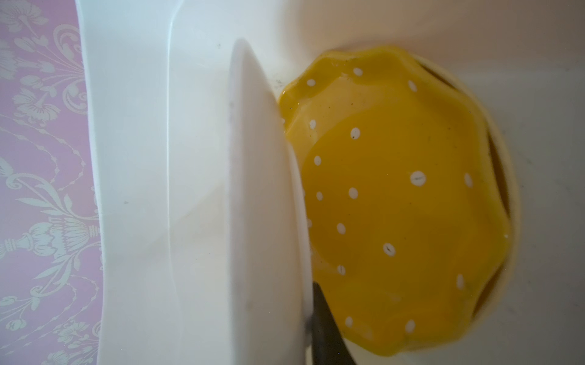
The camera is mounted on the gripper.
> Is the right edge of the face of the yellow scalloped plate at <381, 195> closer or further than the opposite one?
closer
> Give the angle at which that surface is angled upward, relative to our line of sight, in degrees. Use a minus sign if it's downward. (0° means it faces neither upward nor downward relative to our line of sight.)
-8
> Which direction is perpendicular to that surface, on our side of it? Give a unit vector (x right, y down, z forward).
x=-0.78, y=0.08, z=-0.62
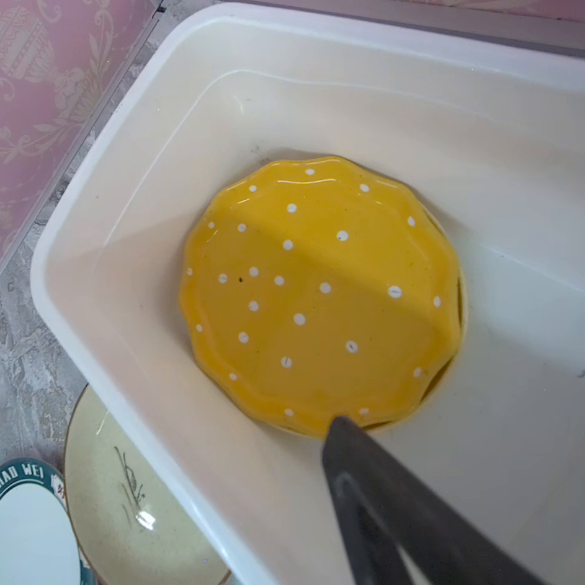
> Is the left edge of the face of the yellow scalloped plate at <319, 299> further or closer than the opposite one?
further
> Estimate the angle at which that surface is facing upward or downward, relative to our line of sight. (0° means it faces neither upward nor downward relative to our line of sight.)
10 degrees up
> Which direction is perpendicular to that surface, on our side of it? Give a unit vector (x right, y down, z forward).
x=-0.20, y=-0.18, z=-0.96
